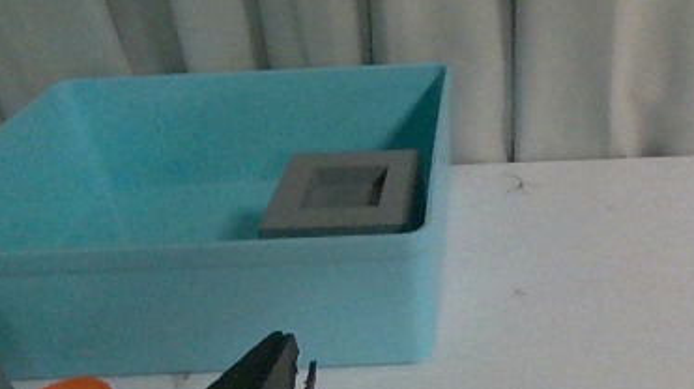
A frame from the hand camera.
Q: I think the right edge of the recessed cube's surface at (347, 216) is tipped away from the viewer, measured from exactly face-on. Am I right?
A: nope
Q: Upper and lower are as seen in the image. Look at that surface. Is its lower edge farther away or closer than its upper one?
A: closer
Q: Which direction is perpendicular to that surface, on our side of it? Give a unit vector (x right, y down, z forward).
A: [-0.16, -0.81, -0.57]
